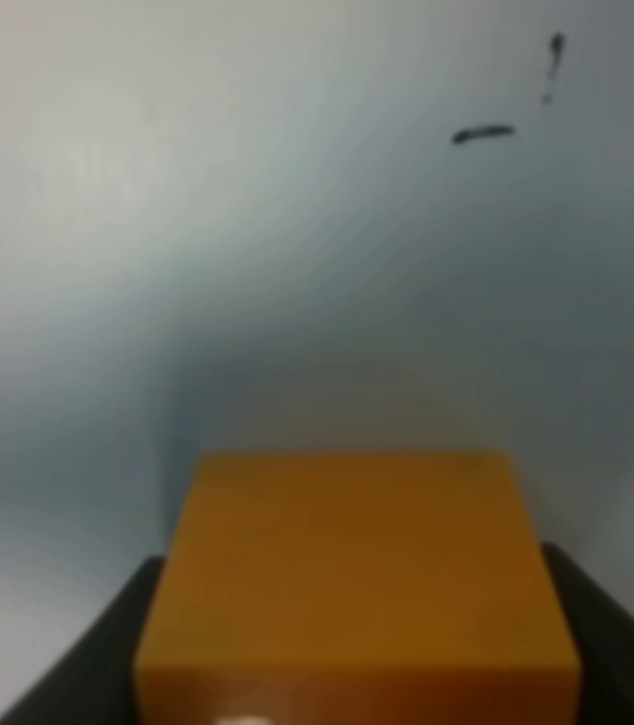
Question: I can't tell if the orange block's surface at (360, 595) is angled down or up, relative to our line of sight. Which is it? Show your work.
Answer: Normal (right, down, forward): (-0.01, -0.87, -0.49)
Result: up

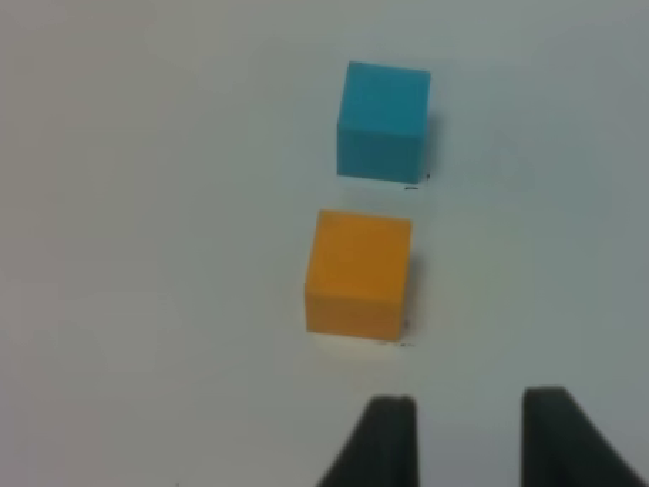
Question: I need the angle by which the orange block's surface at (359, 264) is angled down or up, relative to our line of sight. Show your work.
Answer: Normal (right, down, forward): (-0.04, -0.51, -0.86)
Result: up by 29 degrees

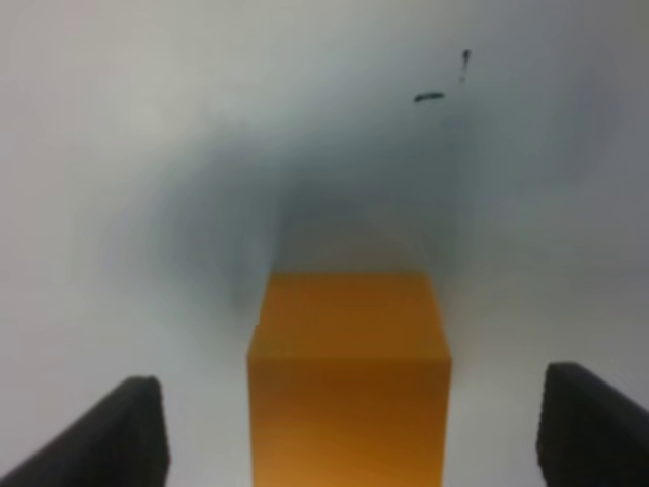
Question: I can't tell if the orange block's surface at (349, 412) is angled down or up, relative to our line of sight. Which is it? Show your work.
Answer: Normal (right, down, forward): (-0.02, 0.34, -0.94)
Result: down

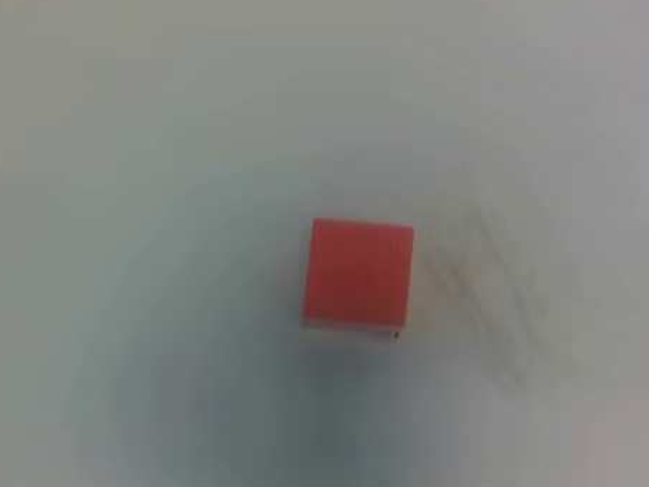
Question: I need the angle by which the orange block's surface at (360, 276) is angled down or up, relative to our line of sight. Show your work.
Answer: Normal (right, down, forward): (0.00, -0.23, -0.97)
Result: up by 11 degrees

